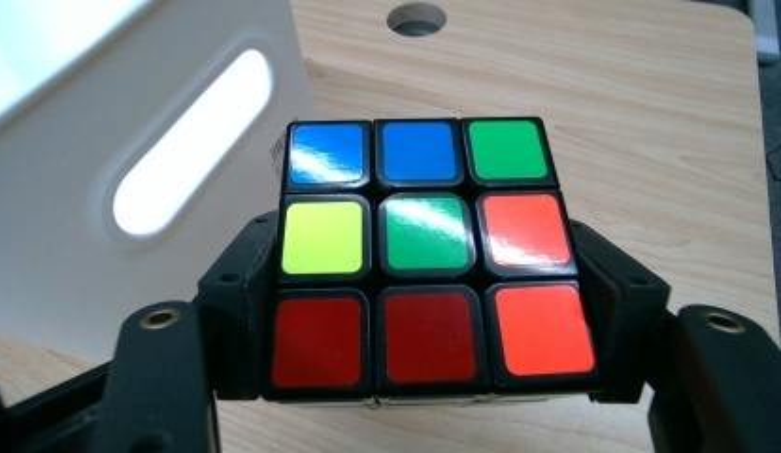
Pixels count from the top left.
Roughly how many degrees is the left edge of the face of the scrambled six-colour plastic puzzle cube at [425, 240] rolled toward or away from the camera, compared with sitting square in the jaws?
1° away
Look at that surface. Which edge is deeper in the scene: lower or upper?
upper
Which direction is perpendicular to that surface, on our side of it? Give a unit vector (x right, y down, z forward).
[0.01, -0.43, -0.90]
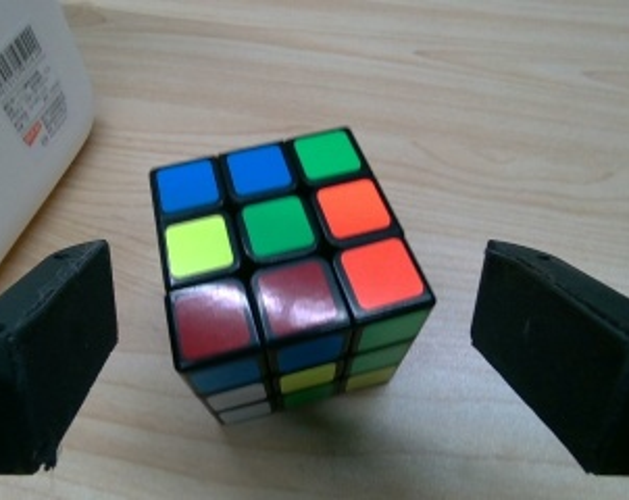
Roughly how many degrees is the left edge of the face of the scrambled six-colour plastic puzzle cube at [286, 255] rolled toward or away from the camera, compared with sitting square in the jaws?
4° away
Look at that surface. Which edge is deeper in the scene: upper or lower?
upper
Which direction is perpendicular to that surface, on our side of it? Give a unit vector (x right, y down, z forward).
[0.04, -0.52, -0.85]
